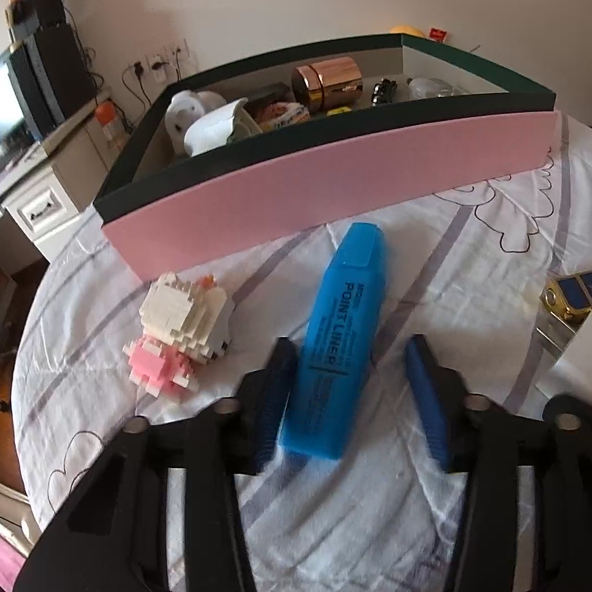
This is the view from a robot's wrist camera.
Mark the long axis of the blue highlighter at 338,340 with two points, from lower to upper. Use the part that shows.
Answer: 309,455 and 366,222
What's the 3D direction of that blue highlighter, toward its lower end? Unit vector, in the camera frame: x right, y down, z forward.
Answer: [-0.29, 0.83, -0.47]
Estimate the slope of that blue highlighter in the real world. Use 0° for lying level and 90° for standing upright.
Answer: 2°.
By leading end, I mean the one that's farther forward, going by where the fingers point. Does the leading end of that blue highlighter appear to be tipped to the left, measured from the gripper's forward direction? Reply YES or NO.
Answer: NO
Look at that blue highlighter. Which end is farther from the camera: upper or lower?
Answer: Upper.
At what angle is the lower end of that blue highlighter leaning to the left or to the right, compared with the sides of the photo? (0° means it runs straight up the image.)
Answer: 14° left.
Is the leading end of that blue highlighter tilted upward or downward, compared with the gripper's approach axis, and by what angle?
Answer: 38° up.
